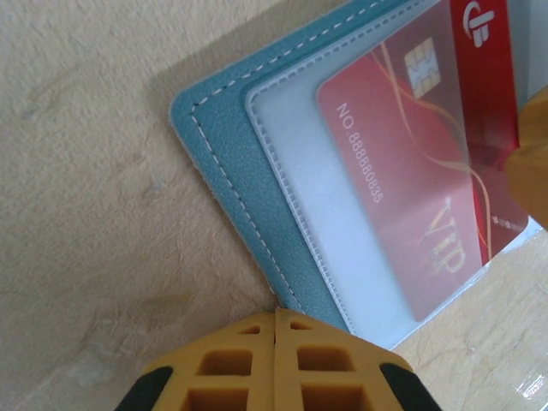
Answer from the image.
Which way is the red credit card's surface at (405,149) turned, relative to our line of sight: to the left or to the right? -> To the right
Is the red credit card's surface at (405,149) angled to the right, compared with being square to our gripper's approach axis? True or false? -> True
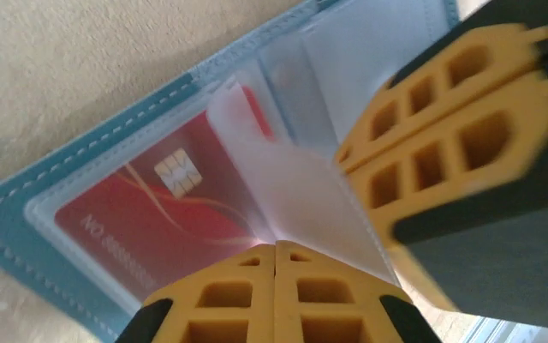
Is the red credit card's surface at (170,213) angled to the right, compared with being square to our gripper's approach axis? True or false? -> True
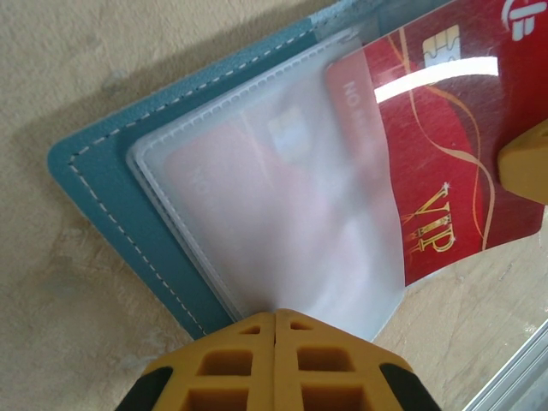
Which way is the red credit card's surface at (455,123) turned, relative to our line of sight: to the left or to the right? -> To the right
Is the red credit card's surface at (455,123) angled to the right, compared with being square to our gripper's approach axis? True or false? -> True
